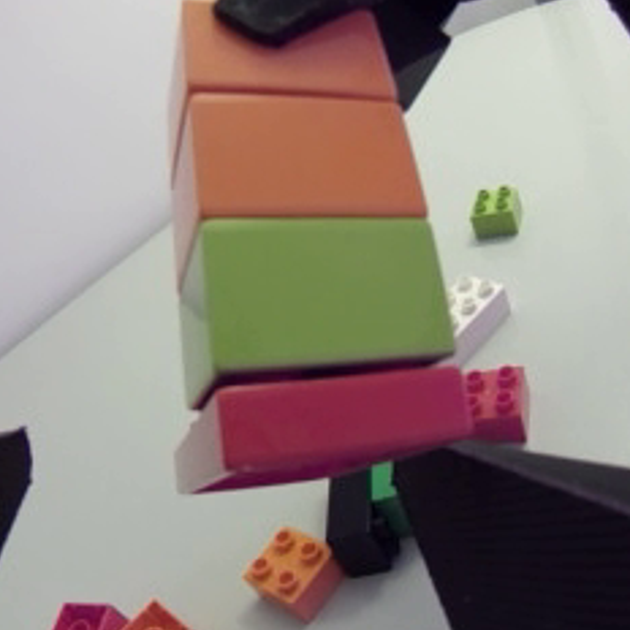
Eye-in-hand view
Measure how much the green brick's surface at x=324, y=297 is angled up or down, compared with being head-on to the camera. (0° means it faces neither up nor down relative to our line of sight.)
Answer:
Up by 19 degrees.
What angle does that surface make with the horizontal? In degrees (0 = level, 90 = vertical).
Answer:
53 degrees.
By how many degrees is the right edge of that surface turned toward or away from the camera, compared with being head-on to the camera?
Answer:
Away by 16 degrees.
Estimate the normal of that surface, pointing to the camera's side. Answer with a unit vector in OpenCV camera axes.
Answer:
(0.26, -0.28, -0.92)
